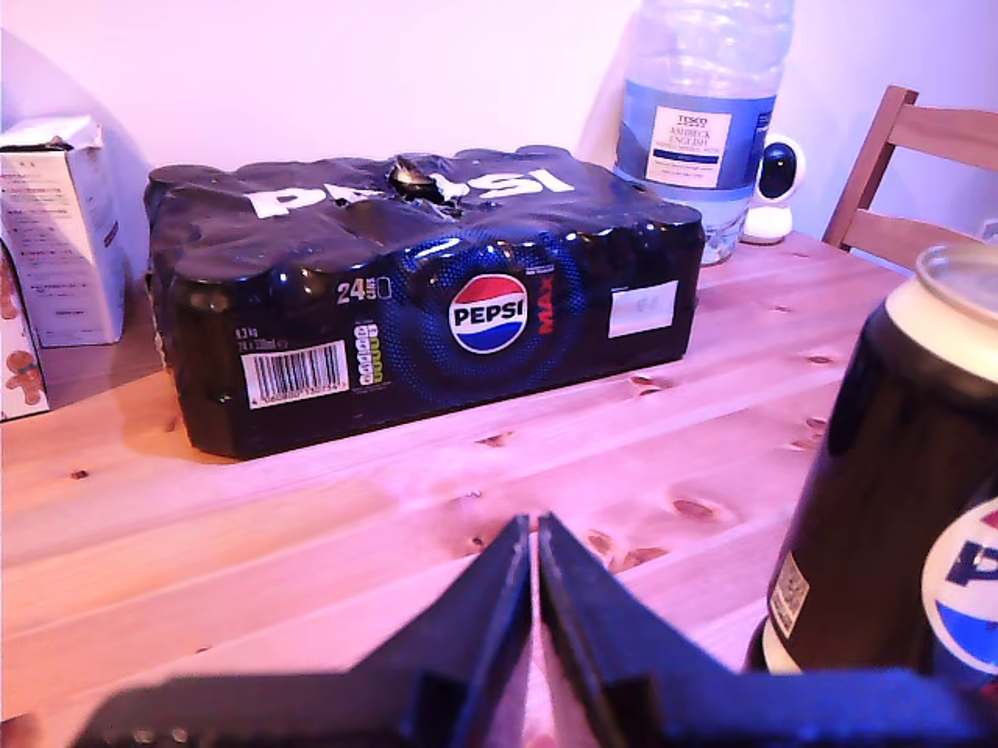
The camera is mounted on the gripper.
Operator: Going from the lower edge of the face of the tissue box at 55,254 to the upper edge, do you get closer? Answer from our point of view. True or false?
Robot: True.
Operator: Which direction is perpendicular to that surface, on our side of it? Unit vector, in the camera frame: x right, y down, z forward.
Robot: (0.27, 0.53, -0.80)
